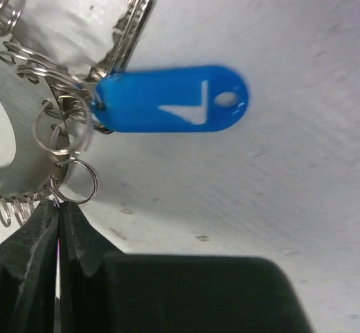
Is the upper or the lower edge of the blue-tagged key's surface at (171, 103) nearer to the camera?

upper

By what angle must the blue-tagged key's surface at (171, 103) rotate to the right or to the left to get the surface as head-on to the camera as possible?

turn it 7 deg right

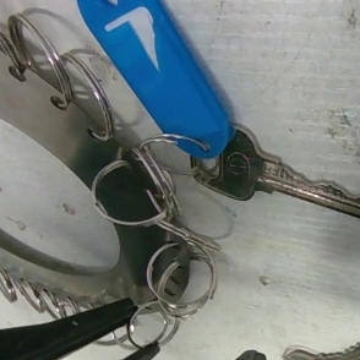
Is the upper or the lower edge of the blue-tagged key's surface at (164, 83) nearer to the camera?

upper

